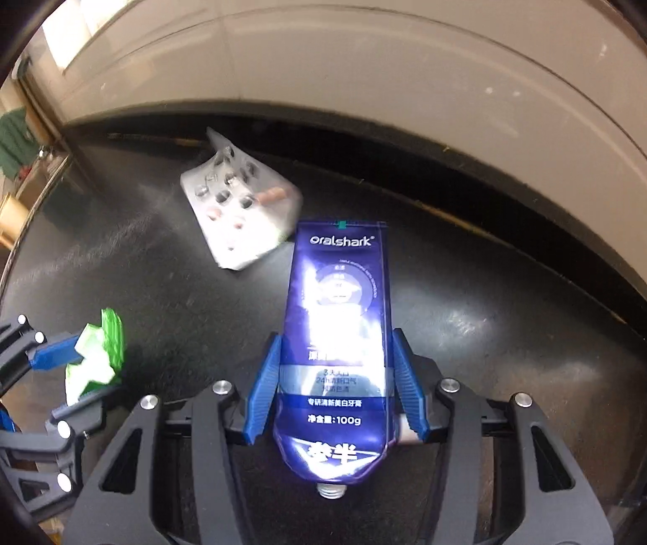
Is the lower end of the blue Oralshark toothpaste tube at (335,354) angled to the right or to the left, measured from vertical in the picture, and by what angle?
0°
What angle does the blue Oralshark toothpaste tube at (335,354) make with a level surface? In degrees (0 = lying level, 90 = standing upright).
6°
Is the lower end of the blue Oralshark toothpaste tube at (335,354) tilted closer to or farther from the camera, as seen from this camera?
closer to the camera
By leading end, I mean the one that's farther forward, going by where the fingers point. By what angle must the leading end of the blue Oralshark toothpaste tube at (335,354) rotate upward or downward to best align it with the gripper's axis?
turn it 46° downward
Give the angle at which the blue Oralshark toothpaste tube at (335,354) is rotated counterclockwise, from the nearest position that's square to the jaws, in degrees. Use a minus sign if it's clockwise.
0
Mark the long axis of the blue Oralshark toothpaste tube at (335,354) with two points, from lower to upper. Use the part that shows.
(335,484) and (336,221)
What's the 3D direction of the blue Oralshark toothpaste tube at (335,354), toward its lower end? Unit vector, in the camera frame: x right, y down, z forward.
(-0.03, 0.87, -0.49)
